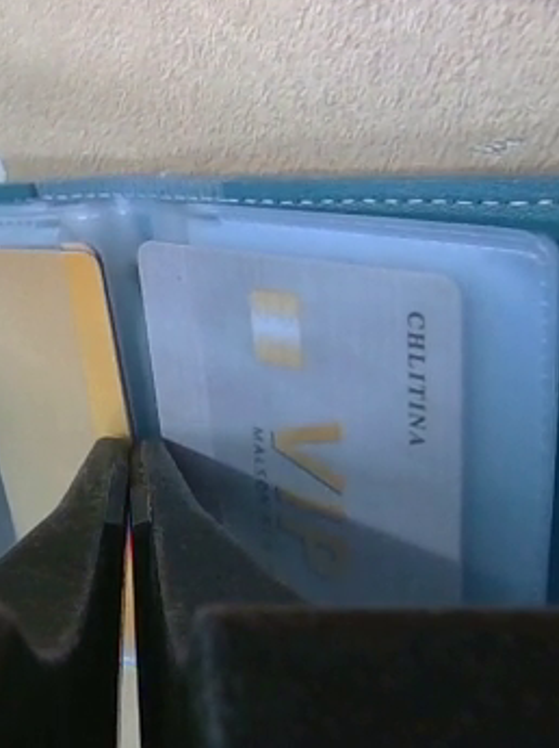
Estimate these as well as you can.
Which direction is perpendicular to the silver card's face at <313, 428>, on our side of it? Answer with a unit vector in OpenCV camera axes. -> x=-0.51, y=0.41, z=-0.76
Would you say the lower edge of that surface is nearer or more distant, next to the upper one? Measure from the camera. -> more distant
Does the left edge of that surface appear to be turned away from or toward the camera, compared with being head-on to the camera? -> away
